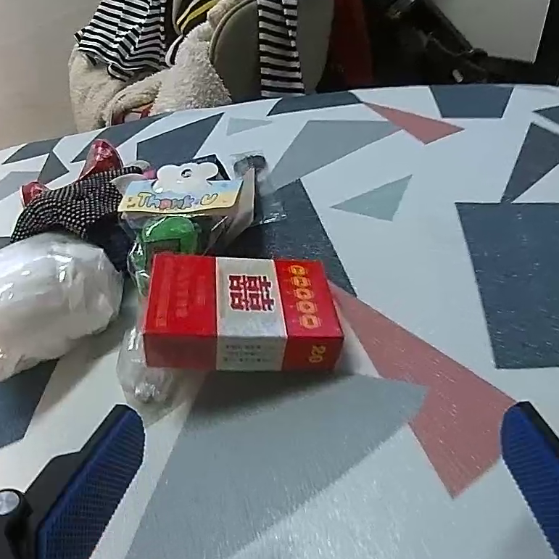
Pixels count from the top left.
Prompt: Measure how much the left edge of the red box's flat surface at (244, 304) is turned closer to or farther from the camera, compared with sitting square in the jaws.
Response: 11 degrees closer

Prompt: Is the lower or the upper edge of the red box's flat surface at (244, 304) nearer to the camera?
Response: lower

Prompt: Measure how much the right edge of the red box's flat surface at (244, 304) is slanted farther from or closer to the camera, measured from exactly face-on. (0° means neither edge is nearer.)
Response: 7 degrees farther

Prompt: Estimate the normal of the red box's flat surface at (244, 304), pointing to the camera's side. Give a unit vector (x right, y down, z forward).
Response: (0.14, -0.76, -0.63)

